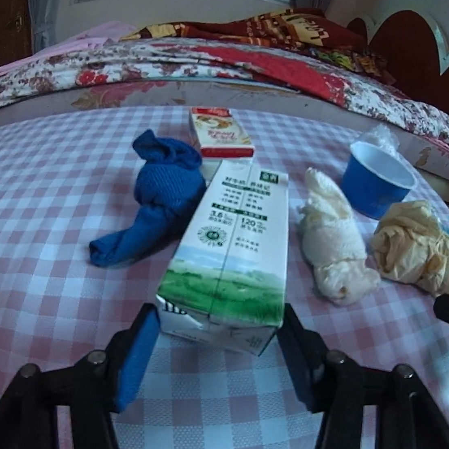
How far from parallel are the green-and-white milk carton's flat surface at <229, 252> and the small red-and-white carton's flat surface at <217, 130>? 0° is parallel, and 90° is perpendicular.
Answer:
4 degrees
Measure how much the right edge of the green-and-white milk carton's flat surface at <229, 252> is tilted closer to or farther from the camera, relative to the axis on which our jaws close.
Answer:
farther by 3 degrees
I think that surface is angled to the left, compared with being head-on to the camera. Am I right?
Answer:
nope
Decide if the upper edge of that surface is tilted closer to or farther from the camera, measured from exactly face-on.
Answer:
farther
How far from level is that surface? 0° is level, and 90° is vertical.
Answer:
2 degrees
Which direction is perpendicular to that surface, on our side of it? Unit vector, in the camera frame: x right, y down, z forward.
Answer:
[0.10, -0.72, -0.69]
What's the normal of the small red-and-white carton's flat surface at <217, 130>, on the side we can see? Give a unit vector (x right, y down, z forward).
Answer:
[0.17, -0.71, -0.68]
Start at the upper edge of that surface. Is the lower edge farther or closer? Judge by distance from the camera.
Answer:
closer
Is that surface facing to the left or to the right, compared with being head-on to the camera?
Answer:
right
